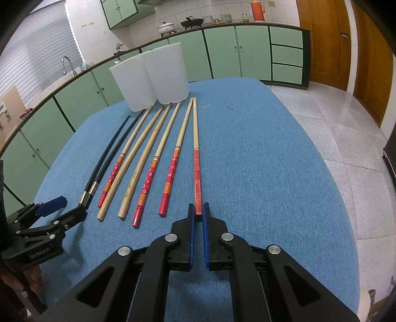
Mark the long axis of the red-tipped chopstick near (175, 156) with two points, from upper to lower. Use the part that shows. (192, 98) and (161, 216)
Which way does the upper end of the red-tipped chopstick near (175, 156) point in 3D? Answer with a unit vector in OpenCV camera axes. x=0.09, y=-0.73, z=0.67
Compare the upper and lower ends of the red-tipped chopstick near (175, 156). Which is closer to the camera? the lower end
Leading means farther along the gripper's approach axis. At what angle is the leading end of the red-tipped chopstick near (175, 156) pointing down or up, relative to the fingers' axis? 36° up
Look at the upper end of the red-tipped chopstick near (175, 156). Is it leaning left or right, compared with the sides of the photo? right
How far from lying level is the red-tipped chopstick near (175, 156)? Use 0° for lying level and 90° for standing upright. 0°
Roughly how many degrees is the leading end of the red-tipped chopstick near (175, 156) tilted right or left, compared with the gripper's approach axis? 6° right
